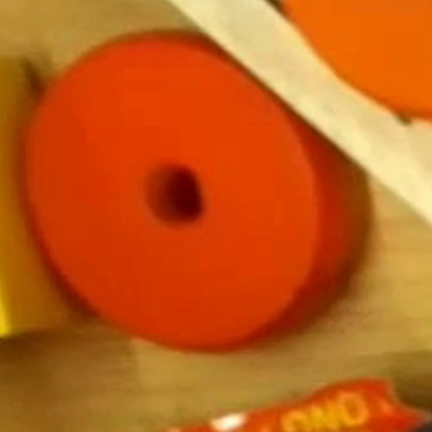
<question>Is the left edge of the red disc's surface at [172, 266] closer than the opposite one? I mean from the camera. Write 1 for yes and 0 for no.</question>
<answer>0</answer>
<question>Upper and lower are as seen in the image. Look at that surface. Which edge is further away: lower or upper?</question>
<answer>The lower edge.</answer>
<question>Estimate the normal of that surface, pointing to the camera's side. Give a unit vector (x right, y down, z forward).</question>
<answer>(-0.41, 0.12, -0.90)</answer>
